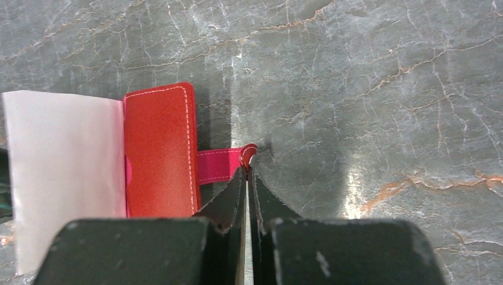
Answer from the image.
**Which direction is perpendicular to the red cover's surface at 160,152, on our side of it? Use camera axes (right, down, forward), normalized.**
(-0.40, 0.01, -0.92)

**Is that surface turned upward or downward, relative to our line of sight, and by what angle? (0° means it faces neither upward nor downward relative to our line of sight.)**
3 deg downward

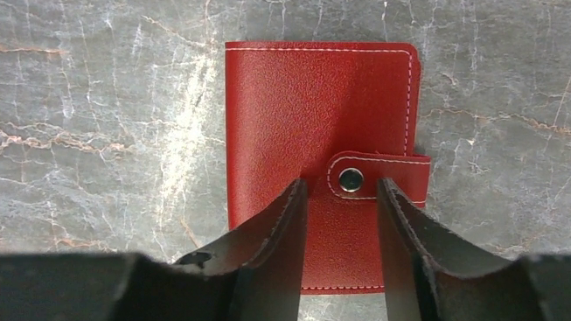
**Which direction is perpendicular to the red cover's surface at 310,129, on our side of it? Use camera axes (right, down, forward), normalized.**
(-0.12, 0.24, -0.96)

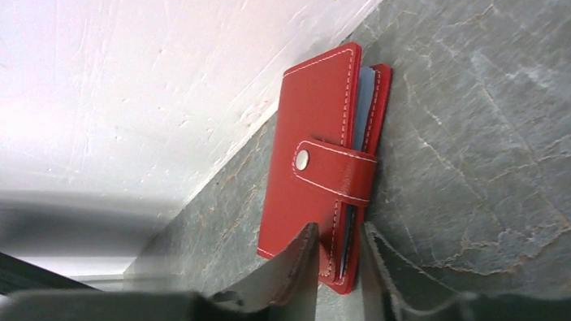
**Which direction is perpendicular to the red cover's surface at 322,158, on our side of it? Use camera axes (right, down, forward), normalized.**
(-0.85, -0.13, -0.51)

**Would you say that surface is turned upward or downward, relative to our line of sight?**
upward

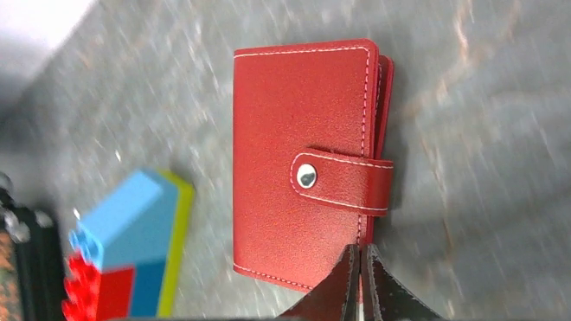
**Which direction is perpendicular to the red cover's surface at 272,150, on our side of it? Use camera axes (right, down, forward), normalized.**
(-0.68, 0.02, -0.74)

